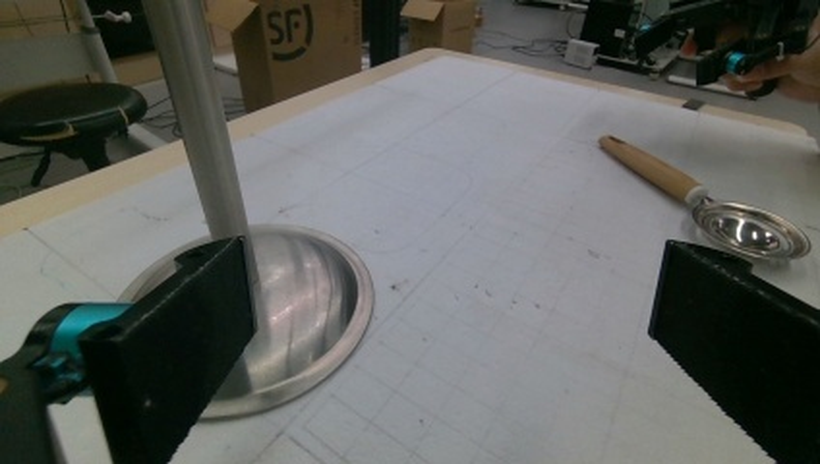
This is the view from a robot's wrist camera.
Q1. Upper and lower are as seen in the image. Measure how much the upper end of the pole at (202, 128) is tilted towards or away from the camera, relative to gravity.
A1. away by 4°

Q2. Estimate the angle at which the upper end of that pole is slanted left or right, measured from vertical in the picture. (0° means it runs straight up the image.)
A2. left by 14°

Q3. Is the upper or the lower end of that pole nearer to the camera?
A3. upper

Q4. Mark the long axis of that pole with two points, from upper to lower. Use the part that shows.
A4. (170, 0) and (230, 238)

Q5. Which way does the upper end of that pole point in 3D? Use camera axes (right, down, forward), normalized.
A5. [0.02, -0.84, -0.55]

